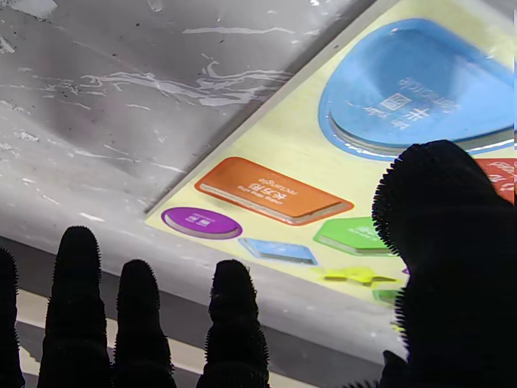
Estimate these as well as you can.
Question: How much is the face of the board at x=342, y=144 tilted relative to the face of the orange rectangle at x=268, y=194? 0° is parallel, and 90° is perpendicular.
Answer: 0°

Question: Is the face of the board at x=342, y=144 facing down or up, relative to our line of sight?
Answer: down

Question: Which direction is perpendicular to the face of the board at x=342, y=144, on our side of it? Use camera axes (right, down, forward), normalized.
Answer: x=-0.10, y=0.88, z=-0.46

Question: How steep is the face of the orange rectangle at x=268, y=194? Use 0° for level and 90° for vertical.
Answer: 0°

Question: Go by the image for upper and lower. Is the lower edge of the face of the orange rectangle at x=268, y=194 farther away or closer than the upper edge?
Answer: farther away

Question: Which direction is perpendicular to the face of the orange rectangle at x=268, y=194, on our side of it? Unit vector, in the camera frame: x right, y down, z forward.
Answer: x=-0.11, y=0.88, z=-0.46

